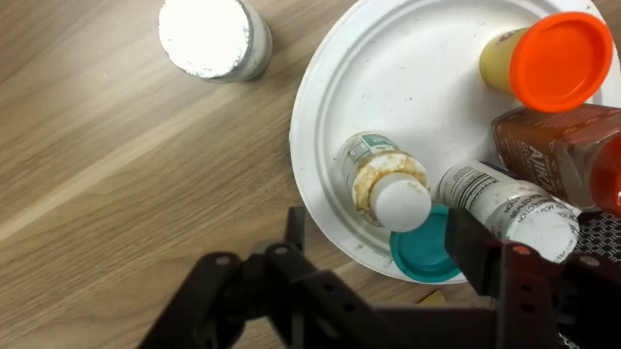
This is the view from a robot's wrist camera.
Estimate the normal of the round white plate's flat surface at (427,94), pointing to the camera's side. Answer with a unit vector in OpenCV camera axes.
(0.02, 0.33, -0.94)
